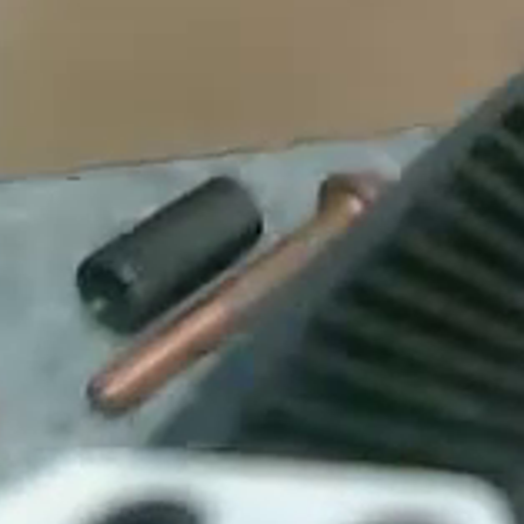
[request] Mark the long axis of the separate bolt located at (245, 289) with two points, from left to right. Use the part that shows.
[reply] (97, 412) and (381, 176)
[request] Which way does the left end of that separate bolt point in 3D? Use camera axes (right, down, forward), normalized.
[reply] (-0.67, 0.55, -0.51)
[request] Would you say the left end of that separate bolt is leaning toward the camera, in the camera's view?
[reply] yes
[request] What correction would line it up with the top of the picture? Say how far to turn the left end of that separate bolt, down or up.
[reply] turn it 40° up
